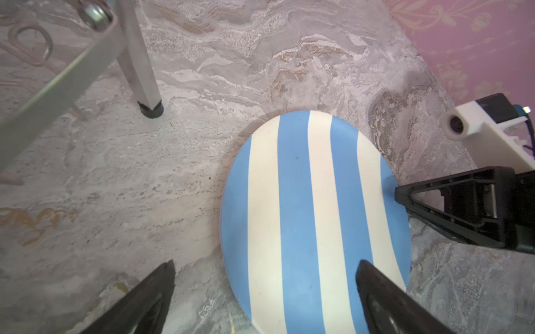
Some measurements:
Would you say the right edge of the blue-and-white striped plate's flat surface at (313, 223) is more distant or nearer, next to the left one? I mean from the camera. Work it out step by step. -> Normal (right, down, forward): x=0.36, y=-0.29, z=-0.89
Result: More distant
